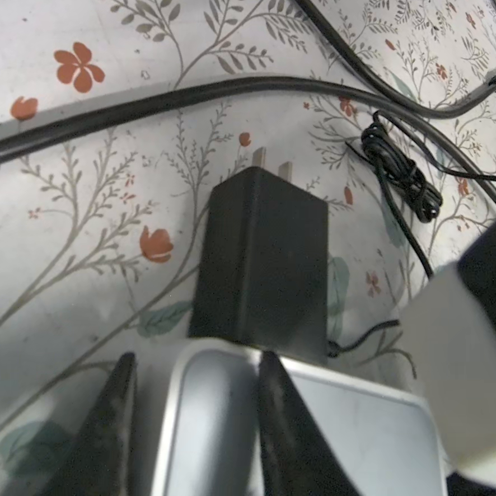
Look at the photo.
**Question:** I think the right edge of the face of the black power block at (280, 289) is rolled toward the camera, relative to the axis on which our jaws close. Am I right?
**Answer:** No.

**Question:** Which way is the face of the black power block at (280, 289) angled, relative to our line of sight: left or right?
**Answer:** Right.

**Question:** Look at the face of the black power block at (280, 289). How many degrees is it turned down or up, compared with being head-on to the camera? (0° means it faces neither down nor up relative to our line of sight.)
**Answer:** Up by 9°.

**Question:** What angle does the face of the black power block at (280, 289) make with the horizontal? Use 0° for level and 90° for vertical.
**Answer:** 0°.

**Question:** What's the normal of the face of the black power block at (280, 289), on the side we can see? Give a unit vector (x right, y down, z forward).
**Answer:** x=0.62, y=-0.18, z=-0.77

